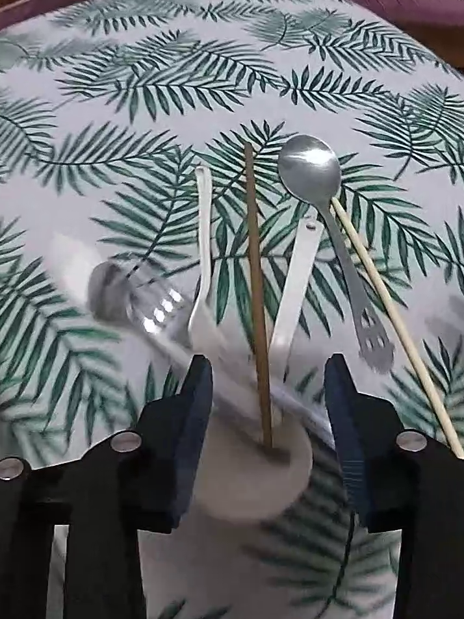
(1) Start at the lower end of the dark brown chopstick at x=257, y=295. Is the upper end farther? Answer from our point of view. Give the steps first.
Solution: Ends: upper x=248, y=143; lower x=268, y=448
Axis, lower to upper (right, down, forward): x=-0.02, y=-0.84, z=0.54
Result: yes
